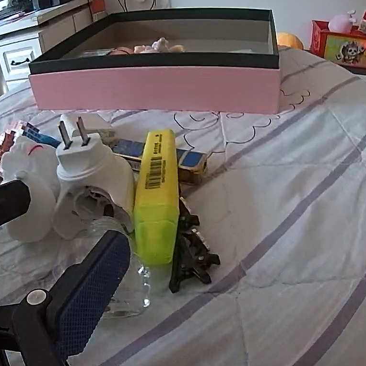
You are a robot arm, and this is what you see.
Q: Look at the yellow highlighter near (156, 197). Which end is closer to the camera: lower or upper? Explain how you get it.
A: Ends: upper (162, 128); lower (154, 265)
Axis, lower to upper (right, down, forward): x=0.00, y=-0.75, z=0.66
Result: The lower end.
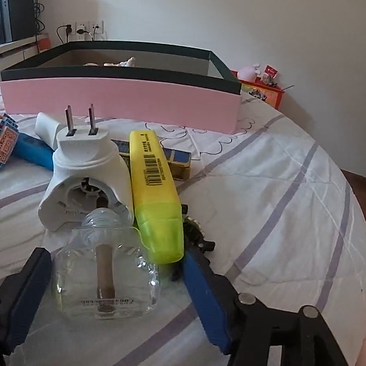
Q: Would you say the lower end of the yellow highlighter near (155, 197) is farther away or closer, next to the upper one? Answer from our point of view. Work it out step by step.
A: Ends: lower (168, 265); upper (141, 129)
Axis, upper to lower (right, down, forward): x=0.23, y=0.70, z=-0.68
Result: Closer.
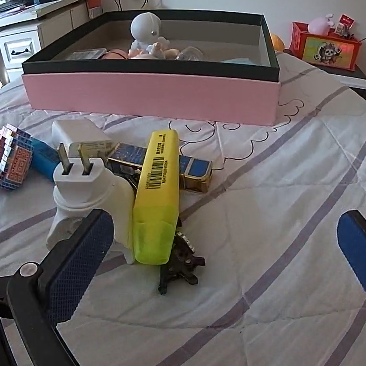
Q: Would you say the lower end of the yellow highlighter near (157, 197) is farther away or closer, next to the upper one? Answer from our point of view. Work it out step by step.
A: Ends: lower (150, 265); upper (166, 128)
Axis, upper to lower (right, down, forward): x=-0.04, y=0.76, z=-0.65
Result: Closer.
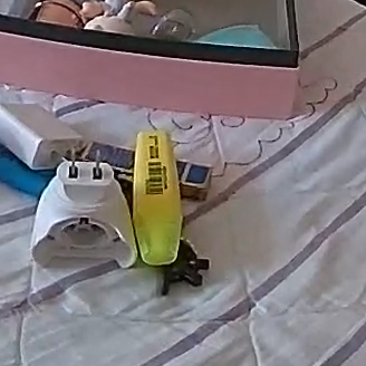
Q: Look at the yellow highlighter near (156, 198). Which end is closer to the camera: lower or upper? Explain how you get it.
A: Ends: upper (151, 129); lower (161, 266)
Axis, lower to upper (right, down, forward): x=-0.08, y=-0.73, z=0.68
Result: The lower end.
